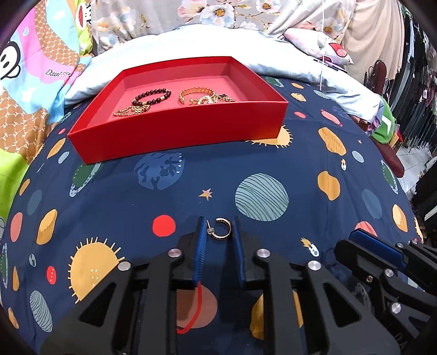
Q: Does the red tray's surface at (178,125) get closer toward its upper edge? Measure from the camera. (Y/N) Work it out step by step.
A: Normal (right, down, forward): [0.19, 0.80, -0.57]
Result: Y
